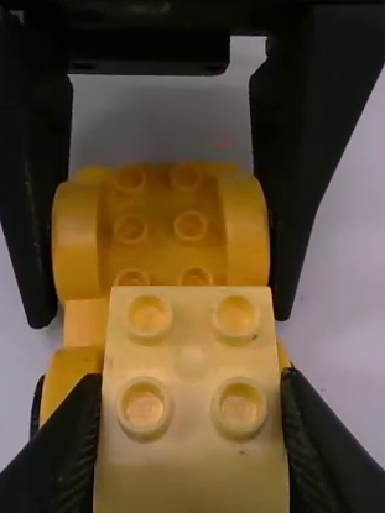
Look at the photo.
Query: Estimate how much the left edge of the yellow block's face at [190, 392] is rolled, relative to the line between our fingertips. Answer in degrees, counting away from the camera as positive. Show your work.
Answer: Normal (right, down, forward): [0.03, -0.44, -0.90]
Line between the fingertips: [1.00, -0.01, 0.00]
Result: -2
